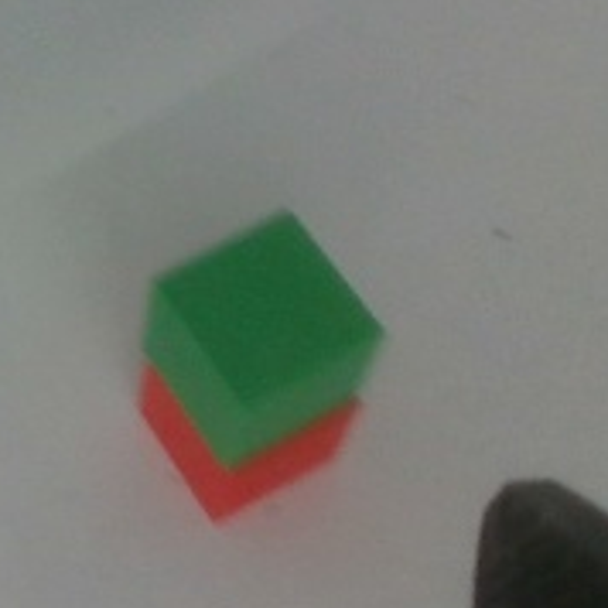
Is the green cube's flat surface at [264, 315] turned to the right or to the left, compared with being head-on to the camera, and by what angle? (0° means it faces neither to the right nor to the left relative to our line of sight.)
5 deg to the right
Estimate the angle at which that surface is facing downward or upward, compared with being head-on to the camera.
10 deg upward
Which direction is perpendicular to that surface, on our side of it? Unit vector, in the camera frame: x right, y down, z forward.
[0.12, -0.18, -0.98]
